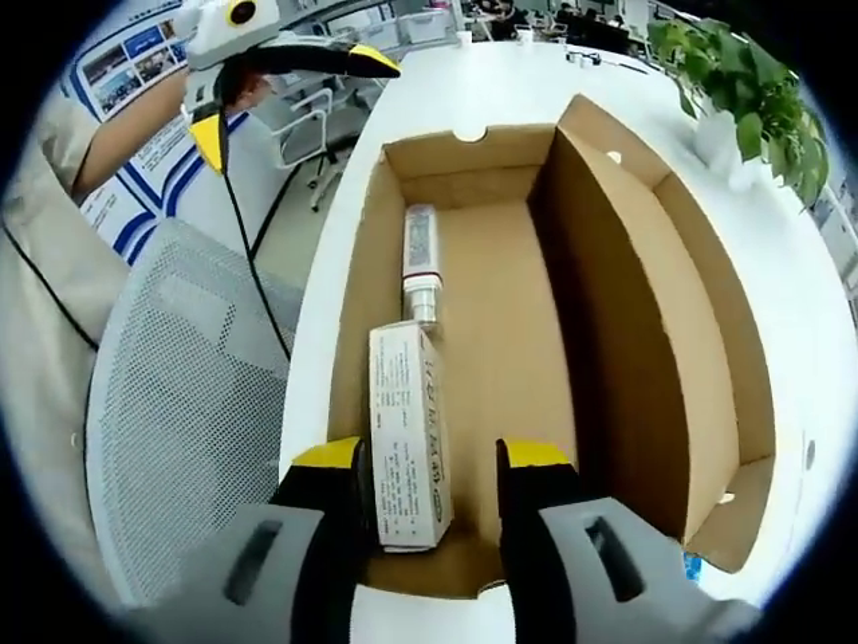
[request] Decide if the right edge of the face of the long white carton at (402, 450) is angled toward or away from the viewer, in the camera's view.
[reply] Toward.
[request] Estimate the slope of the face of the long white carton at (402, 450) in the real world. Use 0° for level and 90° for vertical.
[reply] 6 degrees.
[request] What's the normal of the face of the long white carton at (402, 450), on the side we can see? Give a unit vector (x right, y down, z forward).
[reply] [-0.15, -0.52, -0.84]
